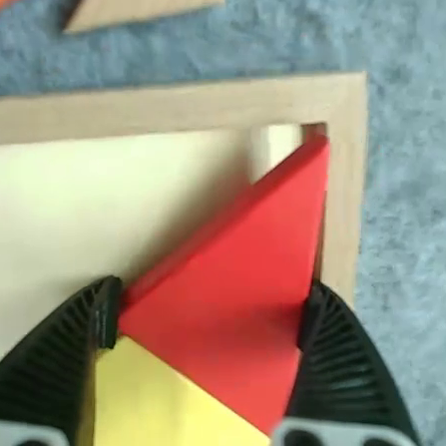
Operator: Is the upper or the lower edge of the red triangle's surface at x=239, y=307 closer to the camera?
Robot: Upper
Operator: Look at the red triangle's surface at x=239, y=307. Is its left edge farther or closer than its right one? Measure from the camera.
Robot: Closer
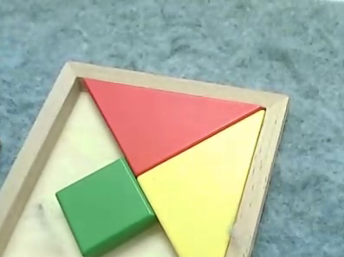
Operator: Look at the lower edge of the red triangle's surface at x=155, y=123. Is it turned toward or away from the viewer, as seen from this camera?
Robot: Toward
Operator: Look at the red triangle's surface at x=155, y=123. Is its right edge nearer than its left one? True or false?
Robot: True
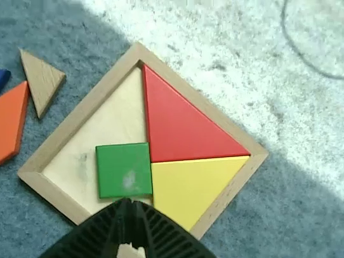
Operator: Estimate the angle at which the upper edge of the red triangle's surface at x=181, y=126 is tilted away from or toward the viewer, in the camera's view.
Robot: Away by 11 deg
